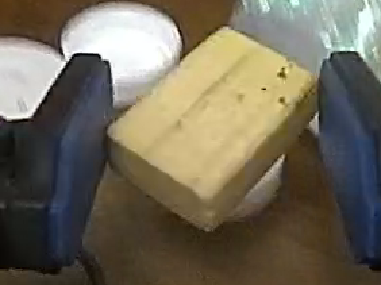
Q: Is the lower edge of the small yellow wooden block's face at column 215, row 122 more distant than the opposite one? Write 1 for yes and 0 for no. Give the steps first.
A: Normal (right, down, forward): [0.02, -0.61, -0.79]
Result: 0
